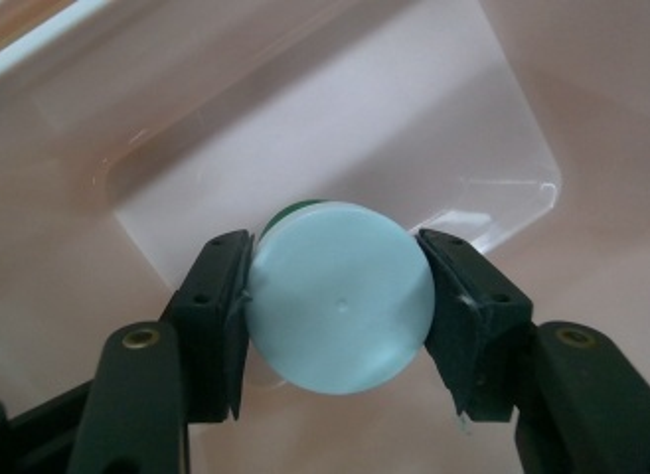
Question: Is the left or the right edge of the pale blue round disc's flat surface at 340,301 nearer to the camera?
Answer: Left.

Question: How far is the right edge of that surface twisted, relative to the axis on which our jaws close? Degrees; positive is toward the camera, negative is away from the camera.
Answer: -2

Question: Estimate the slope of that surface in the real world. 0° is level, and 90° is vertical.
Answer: 6 deg.

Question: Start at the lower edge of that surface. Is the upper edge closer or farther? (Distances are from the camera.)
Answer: Closer.

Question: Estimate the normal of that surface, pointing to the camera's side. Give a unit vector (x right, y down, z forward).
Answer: x=0.12, y=0.12, z=-0.99

